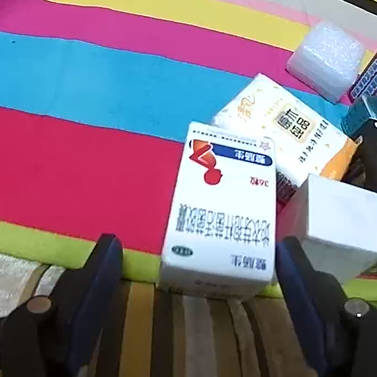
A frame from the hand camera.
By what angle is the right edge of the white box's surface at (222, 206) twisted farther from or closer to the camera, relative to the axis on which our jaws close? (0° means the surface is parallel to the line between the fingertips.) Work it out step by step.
Normal (right, down, forward): (0.15, -0.42, -0.89)
Line between the fingertips: (1.00, 0.01, -0.02)
Result: Farther from the camera by 10°.
